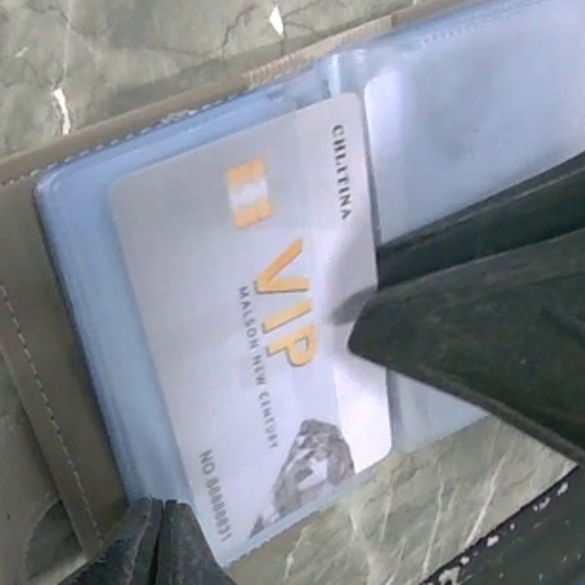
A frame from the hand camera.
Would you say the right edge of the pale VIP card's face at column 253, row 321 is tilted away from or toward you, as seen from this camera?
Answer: away
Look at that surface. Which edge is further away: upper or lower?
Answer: lower
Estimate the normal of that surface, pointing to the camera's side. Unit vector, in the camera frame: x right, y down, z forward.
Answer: [0.60, 0.23, -0.76]
